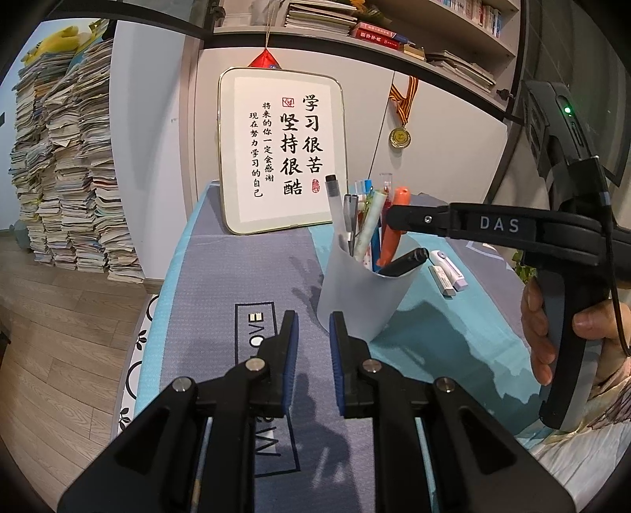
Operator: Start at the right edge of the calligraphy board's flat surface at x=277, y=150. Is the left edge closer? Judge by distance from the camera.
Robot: Yep
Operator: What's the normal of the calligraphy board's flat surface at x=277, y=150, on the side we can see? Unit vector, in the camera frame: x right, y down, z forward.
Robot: [0.46, 0.23, -0.86]
